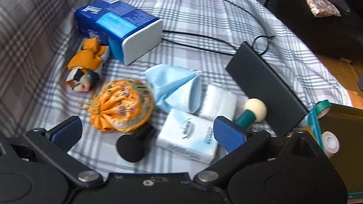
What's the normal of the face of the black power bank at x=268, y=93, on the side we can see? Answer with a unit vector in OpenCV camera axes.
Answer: [-0.77, 0.11, -0.63]
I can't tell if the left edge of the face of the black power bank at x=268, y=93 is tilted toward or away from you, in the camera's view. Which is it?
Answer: away
